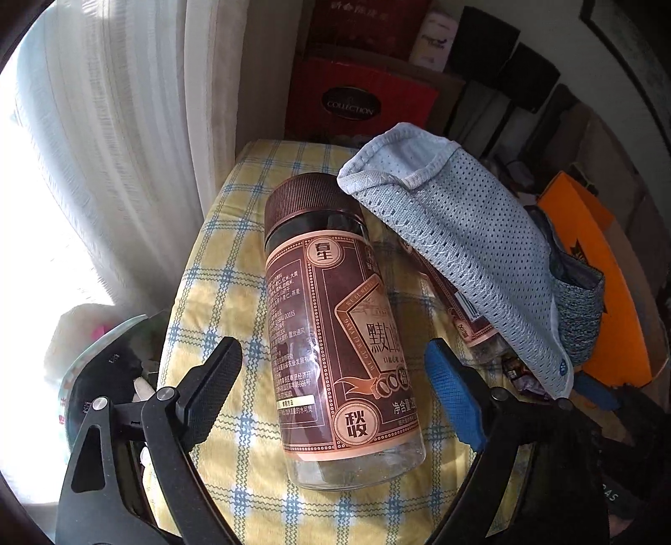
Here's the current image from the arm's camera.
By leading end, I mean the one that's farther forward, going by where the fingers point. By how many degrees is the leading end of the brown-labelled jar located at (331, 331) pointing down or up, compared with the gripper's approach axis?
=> up by 44 degrees
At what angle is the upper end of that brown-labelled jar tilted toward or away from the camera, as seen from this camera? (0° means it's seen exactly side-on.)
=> away by 26 degrees
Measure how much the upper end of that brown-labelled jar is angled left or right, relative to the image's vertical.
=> left by 8 degrees
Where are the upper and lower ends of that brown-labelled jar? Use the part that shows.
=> (310, 172) and (354, 487)
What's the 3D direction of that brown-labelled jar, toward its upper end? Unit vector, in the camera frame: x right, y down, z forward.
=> (-0.14, -0.86, 0.50)
